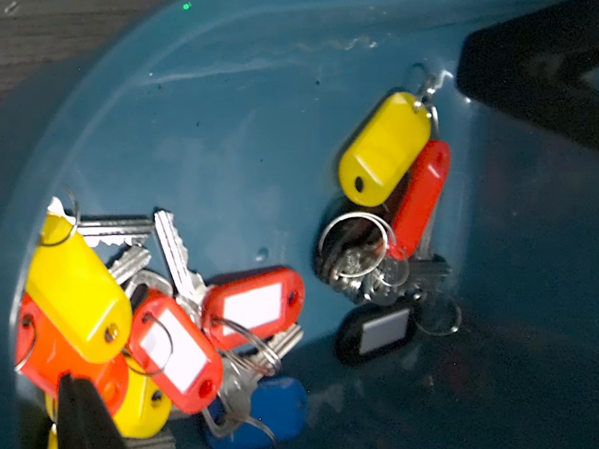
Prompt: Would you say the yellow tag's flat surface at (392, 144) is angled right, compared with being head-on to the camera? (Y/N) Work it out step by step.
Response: Normal (right, down, forward): x=0.72, y=0.08, z=-0.69
Result: Y

